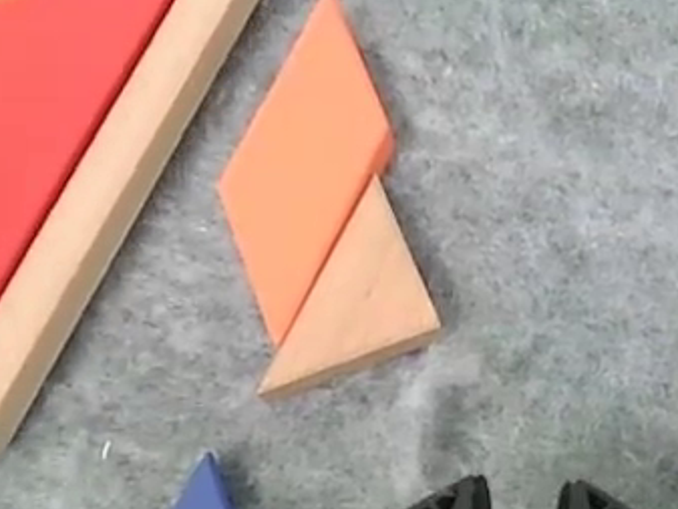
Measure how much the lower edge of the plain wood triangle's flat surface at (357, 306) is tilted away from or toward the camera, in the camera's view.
18° toward

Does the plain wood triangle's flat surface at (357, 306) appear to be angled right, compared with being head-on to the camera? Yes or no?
no

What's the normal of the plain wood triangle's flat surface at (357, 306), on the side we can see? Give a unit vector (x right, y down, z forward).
[-0.16, -0.36, -0.92]

